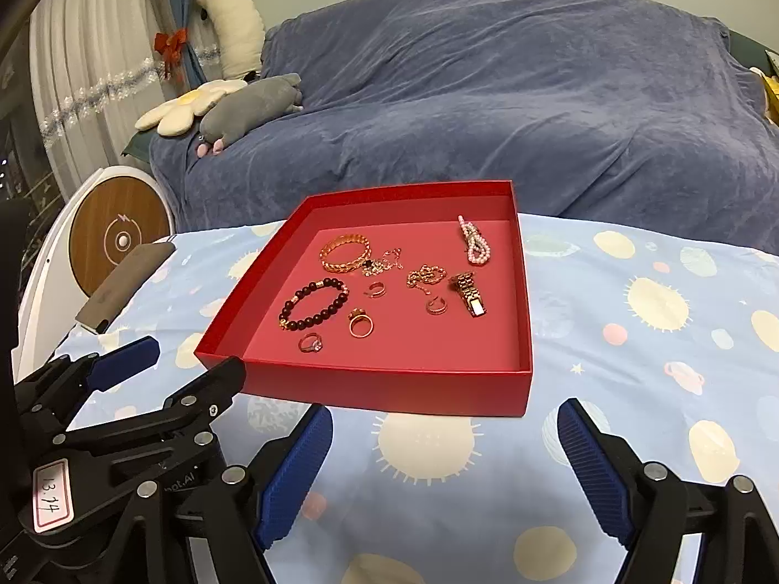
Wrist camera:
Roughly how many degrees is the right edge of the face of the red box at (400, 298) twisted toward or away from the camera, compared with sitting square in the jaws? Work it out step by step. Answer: Normal (right, down, forward): [-0.21, -0.73, -0.65]
Line between the fingertips: [0.99, 0.00, -0.15]
Result: 6 degrees toward
